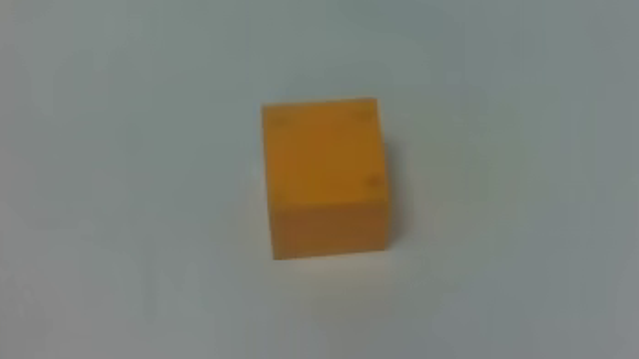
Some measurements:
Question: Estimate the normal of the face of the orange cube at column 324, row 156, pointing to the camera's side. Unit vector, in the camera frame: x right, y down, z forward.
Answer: (-0.01, -0.45, -0.89)

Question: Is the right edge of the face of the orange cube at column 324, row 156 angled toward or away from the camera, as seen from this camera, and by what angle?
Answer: 0°

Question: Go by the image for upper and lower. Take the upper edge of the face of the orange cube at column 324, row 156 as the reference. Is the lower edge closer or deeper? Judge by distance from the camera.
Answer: closer

